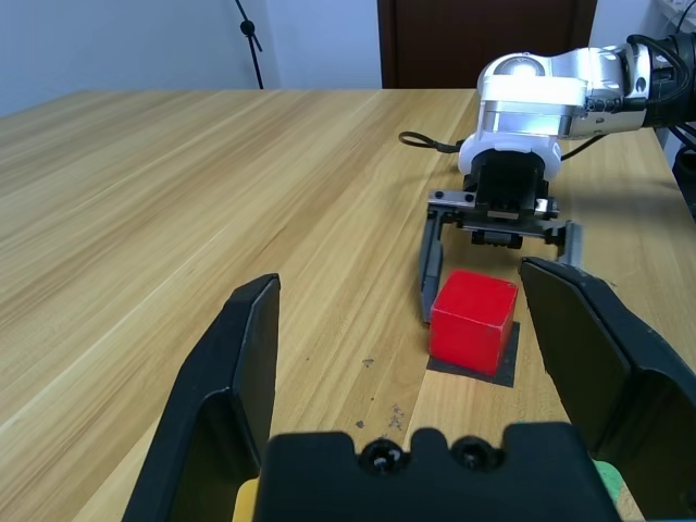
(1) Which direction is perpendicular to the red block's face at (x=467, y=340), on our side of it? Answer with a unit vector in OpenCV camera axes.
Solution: [-0.54, 0.51, -0.67]
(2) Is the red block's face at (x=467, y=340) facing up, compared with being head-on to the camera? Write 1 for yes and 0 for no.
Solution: 0
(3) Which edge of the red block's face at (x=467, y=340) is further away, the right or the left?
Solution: left
